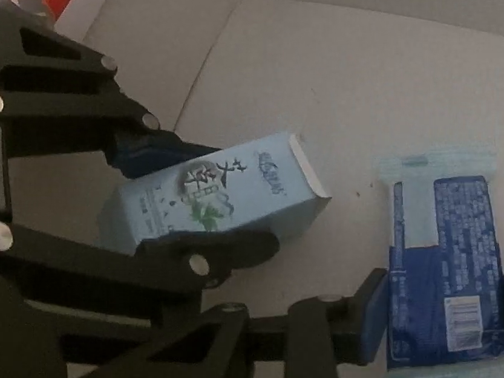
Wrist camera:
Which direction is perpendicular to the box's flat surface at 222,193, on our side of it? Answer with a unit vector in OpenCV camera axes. [0.07, -0.43, -0.90]
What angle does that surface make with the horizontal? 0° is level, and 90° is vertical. 27°
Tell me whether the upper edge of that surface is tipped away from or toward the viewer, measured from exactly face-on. Away
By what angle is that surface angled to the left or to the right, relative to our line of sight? 0°
